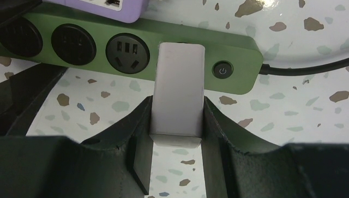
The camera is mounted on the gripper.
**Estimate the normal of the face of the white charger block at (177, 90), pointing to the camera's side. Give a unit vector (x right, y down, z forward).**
x=-0.02, y=-0.28, z=-0.96

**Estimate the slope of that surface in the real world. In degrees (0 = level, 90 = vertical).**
54 degrees

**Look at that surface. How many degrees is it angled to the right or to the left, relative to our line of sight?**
0 degrees

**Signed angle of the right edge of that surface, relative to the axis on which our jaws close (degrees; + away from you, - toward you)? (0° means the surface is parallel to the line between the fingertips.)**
0

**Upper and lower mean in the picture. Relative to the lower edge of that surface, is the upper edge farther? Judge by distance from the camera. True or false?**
true

